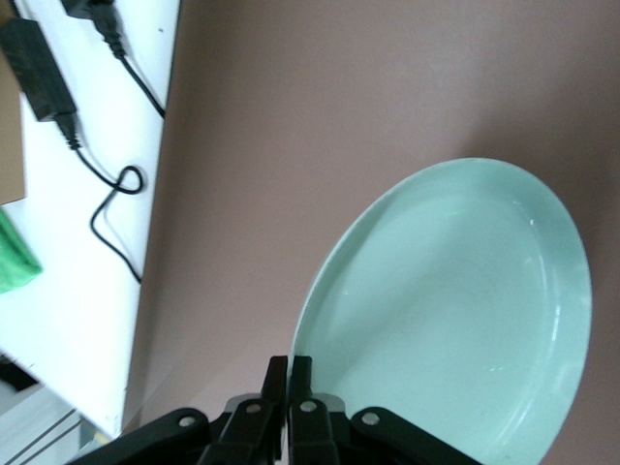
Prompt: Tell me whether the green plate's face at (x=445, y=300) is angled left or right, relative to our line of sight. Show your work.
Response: Normal (right, down, forward): [0.30, 0.16, -0.94]
Result: right

